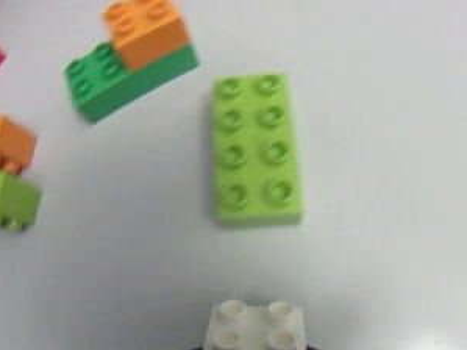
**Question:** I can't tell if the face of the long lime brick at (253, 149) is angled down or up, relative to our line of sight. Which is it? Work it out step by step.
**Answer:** Normal (right, down, forward): [-0.17, -0.36, -0.92]
Result: up

